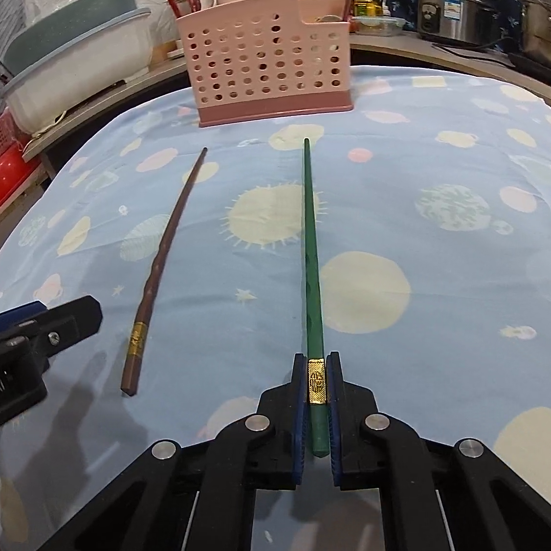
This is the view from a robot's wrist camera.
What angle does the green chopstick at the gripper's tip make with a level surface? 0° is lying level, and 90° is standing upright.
3°

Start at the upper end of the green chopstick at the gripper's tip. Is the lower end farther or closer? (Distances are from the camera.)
closer

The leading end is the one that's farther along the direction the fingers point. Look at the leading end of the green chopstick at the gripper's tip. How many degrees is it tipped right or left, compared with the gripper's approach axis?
left by 3°

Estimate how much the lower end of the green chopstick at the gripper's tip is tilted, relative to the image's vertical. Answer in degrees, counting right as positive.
3

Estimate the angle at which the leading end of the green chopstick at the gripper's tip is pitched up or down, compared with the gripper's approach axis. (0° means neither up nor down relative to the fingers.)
up by 36°

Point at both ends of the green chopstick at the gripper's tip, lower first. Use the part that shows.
(320, 457) and (306, 139)

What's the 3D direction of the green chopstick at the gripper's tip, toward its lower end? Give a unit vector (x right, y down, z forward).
x=-0.05, y=0.75, z=-0.67

